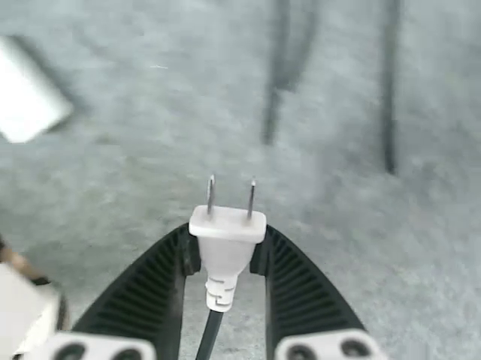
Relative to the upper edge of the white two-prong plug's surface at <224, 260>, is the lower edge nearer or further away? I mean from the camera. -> further away
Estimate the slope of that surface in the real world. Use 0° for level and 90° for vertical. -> 10 degrees
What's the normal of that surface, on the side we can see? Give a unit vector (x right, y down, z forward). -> (-0.06, 0.54, -0.84)
